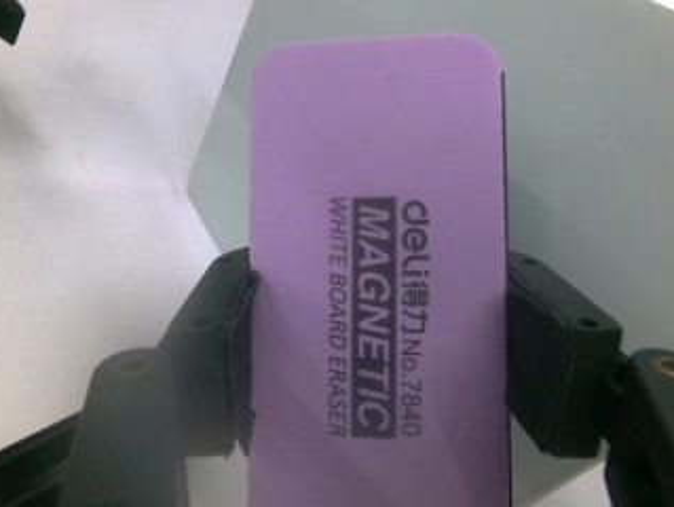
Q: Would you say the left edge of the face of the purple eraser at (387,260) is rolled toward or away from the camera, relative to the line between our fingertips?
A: away from the camera
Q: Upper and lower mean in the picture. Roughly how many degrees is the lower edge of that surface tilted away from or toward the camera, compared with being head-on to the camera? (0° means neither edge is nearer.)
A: toward the camera by 4 deg
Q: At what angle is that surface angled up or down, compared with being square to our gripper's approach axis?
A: up by 22 deg
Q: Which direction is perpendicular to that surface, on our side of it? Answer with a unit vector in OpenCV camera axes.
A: [-0.14, -0.08, -0.99]
